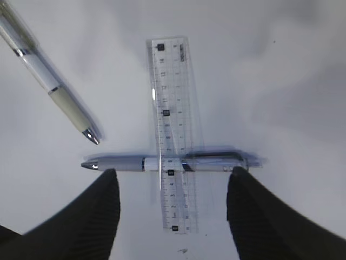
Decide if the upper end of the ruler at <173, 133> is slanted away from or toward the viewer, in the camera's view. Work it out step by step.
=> Ends: upper <170, 37>; lower <177, 234>
Axis, lower to upper (right, down, forward): [-0.04, -0.97, -0.26]
Result: Toward the viewer.
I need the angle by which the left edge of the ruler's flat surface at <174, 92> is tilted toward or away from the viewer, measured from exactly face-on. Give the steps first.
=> Normal (right, down, forward): [-0.12, 0.33, -0.93]
Result: Away from the viewer by 7 degrees.
